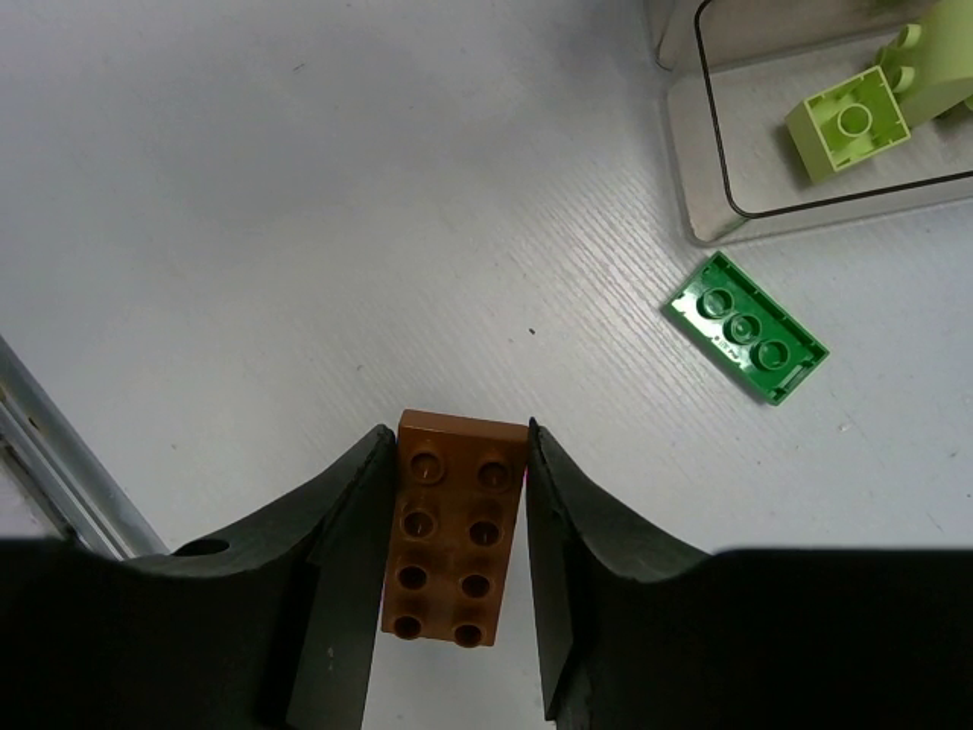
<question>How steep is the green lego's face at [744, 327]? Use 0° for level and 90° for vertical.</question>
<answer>4°.</answer>
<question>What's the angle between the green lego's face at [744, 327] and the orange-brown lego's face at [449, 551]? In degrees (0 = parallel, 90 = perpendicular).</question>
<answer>18°.</answer>
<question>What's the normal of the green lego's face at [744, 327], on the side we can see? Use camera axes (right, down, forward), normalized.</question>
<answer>x=-0.16, y=0.05, z=-0.99</answer>
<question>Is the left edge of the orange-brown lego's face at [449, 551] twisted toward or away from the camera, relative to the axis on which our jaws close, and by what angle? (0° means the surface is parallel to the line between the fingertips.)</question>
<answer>0°.</answer>
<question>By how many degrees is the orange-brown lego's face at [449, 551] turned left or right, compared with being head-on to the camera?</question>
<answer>Left by 4°.</answer>
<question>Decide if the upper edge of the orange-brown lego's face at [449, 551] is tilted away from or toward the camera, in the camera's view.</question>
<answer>Toward the camera.</answer>
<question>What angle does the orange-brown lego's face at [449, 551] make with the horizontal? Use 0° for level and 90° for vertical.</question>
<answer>18°.</answer>
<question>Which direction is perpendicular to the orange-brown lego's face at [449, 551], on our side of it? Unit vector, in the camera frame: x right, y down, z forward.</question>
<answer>x=0.00, y=0.32, z=-0.95</answer>
